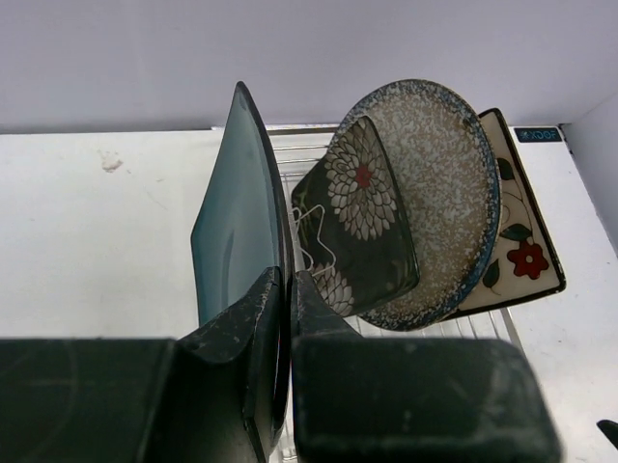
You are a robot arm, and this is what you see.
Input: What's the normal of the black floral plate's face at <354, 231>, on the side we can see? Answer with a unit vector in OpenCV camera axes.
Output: (-0.85, -0.01, -0.52)
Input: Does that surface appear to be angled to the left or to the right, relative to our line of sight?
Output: To the left.
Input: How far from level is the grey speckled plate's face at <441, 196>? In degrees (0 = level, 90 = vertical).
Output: 73 degrees.
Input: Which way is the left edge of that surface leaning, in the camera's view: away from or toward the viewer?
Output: Away from the viewer.
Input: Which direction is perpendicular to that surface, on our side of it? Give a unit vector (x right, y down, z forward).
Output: (-0.84, 0.01, -0.54)
